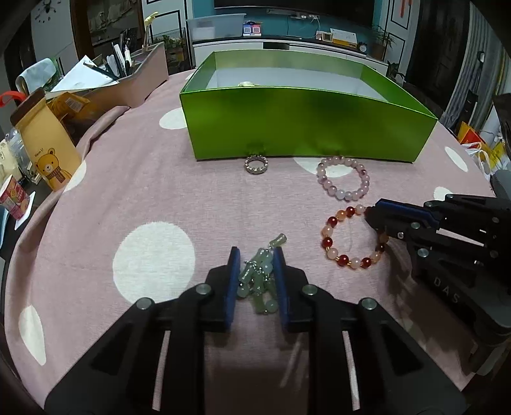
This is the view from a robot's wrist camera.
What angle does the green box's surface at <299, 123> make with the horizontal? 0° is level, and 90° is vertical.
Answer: 90 degrees
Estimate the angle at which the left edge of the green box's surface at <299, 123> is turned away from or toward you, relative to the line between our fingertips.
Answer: toward me by 3 degrees
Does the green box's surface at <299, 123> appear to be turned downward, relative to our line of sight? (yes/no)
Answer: yes
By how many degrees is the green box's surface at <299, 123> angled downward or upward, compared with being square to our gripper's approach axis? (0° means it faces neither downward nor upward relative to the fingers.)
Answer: downward by 39 degrees
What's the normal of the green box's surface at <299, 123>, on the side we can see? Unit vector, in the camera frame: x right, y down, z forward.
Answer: [0.05, 0.82, -0.56]
